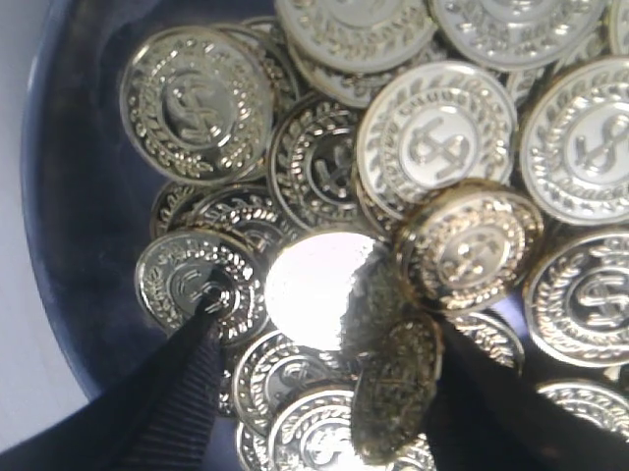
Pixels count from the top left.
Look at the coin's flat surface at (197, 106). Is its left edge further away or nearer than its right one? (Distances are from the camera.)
further away
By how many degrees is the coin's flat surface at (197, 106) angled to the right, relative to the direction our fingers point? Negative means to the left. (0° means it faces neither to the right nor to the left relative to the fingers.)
-6
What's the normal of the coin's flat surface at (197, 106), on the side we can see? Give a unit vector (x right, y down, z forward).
[-0.10, 0.31, -0.95]
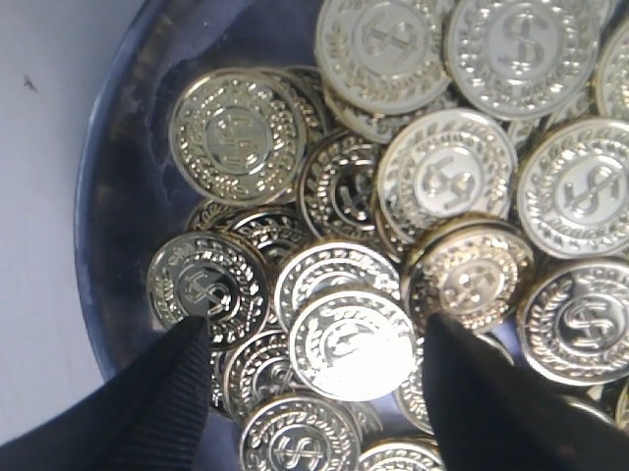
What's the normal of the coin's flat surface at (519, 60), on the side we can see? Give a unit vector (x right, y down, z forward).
[-0.05, 0.21, -0.98]
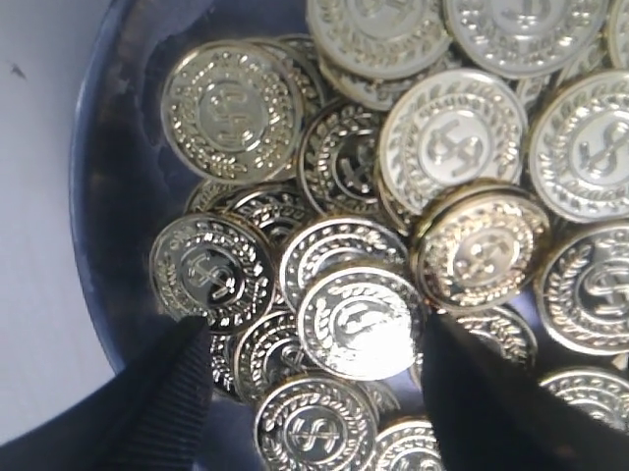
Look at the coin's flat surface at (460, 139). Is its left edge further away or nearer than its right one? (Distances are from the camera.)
nearer
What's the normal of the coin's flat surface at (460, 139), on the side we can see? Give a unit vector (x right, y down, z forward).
[0.09, 0.26, -0.96]
